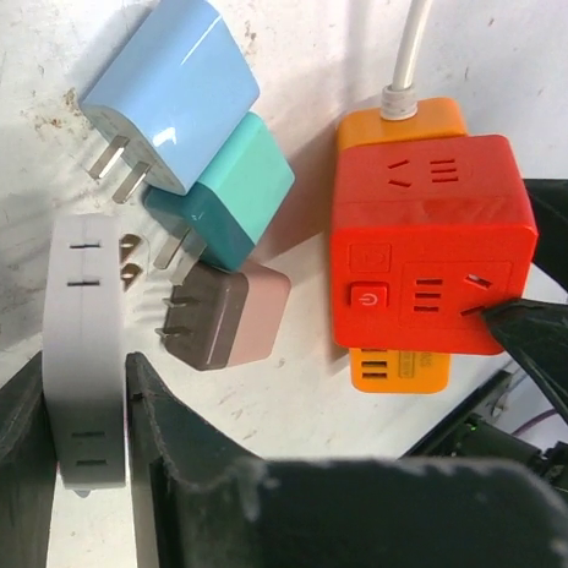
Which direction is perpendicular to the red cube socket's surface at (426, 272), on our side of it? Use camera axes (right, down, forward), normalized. x=-0.11, y=0.58, z=-0.81
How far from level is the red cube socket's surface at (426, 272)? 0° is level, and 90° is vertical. 57 deg
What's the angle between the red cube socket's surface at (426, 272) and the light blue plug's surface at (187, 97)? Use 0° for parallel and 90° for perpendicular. 57 deg
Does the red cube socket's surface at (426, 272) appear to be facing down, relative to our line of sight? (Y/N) Y
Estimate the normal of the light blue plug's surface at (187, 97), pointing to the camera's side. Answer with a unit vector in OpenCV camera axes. x=0.77, y=0.35, z=-0.54
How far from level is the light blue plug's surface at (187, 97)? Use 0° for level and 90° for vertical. 1 deg
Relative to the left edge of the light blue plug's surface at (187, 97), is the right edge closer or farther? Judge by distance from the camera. Farther
